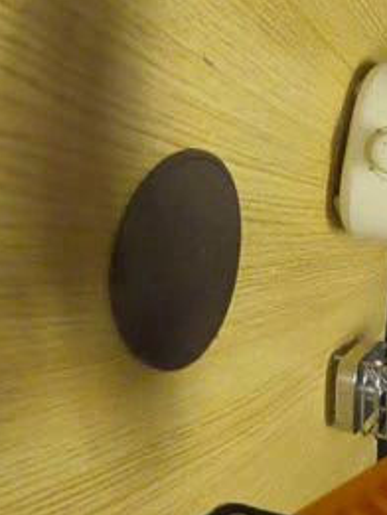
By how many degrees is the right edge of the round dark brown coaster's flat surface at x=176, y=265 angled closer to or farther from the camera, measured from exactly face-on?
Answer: Farther from the camera by 54 degrees
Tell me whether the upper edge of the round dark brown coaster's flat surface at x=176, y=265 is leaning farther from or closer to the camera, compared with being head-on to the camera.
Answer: Closer to the camera
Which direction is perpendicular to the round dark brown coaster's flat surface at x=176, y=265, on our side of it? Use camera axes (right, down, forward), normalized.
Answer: [0.81, 0.15, -0.57]
